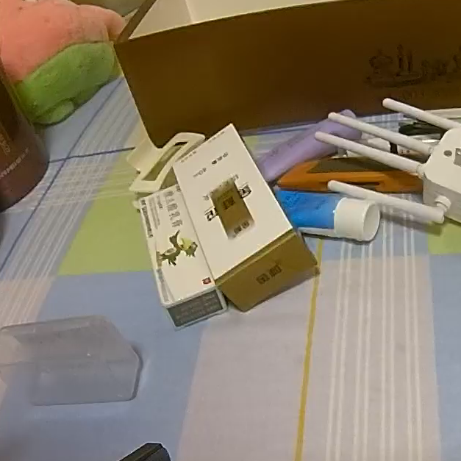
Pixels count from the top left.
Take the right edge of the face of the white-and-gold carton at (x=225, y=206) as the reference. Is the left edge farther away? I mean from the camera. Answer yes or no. Yes.
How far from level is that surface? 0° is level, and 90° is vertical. 17°.
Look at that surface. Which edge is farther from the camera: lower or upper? The upper edge.
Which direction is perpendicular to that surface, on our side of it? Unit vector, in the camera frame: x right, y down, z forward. [-0.51, -0.57, -0.64]
